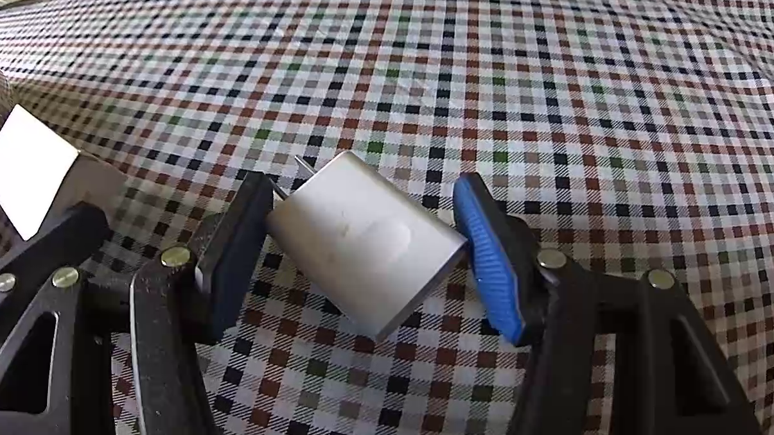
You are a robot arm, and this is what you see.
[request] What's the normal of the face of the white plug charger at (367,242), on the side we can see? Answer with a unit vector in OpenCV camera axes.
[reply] (-0.12, -0.38, -0.92)
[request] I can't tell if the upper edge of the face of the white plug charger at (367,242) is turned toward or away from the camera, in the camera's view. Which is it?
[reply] away from the camera
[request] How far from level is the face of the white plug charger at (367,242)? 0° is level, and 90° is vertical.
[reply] 5°
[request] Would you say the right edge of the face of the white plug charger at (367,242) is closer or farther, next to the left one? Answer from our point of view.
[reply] closer
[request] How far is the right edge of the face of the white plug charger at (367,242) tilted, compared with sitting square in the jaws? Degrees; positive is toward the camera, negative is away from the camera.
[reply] 10
